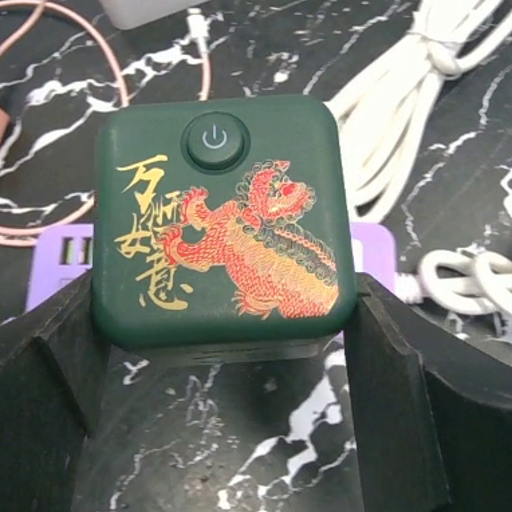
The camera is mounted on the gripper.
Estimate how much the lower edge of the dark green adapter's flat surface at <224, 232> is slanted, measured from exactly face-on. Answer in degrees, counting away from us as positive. -17
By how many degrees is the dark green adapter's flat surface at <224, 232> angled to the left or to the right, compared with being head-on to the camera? 4 degrees left
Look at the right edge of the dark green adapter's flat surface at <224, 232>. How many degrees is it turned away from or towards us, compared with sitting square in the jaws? 1 degree towards
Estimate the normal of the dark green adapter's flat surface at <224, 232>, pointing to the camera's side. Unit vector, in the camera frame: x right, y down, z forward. x=-0.02, y=-0.25, z=-0.97
